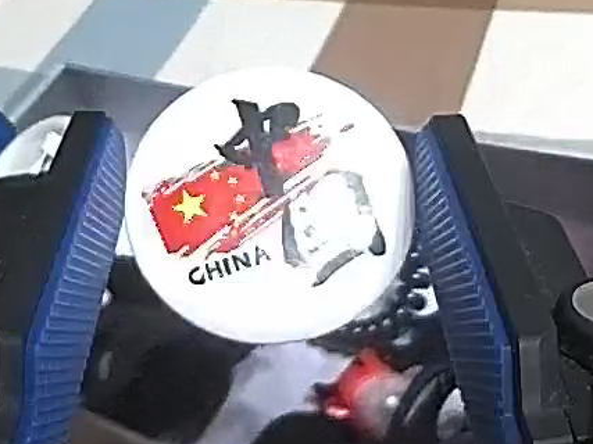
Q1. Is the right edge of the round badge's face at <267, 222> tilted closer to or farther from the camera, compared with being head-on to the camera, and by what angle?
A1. 0°

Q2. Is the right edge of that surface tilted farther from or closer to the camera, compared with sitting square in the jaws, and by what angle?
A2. 0°

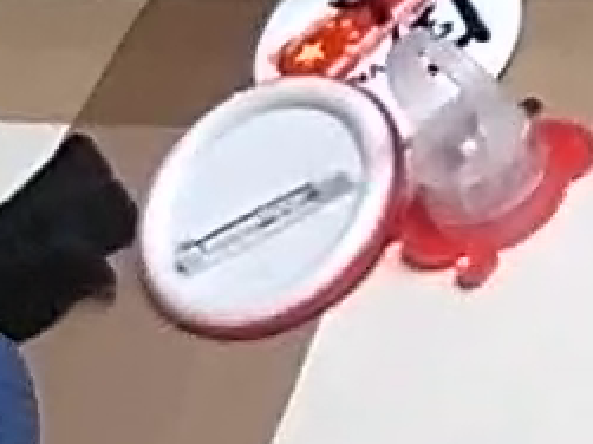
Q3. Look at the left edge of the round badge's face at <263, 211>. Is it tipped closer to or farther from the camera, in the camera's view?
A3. Farther

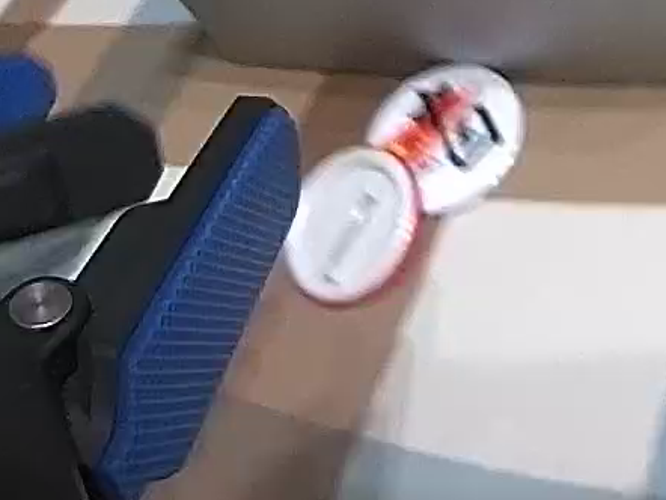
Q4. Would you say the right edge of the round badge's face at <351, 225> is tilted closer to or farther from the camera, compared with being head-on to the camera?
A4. Closer

